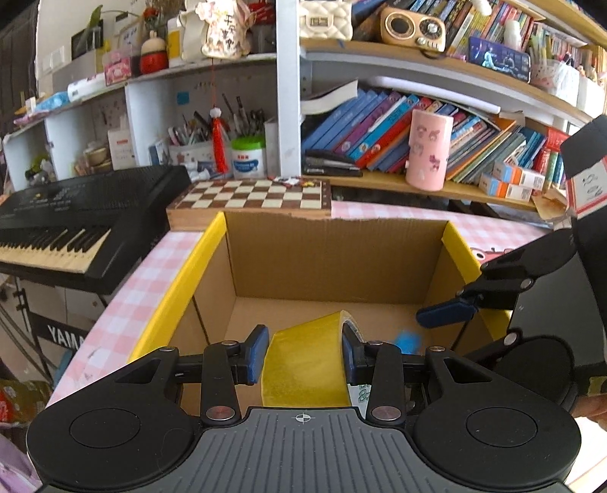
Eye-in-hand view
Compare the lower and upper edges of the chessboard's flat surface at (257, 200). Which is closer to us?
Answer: lower
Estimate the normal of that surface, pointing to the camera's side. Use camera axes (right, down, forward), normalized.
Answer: x=0.00, y=-0.83, z=-0.56
